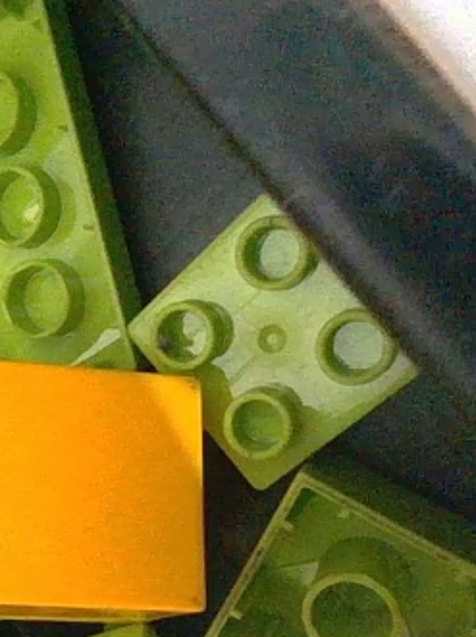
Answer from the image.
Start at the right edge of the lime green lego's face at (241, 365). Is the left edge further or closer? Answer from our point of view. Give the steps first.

Normal (right, down, forward): (-0.31, 0.12, -0.94)
Result: Further

